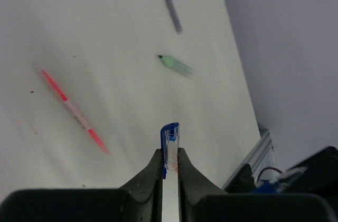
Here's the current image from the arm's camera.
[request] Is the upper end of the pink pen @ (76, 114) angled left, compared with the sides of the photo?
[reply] yes
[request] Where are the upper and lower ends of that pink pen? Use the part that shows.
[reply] (40, 69) and (108, 153)
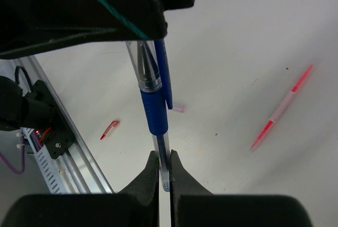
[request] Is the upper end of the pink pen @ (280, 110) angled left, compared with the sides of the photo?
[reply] no
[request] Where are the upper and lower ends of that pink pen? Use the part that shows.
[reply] (313, 64) and (251, 150)
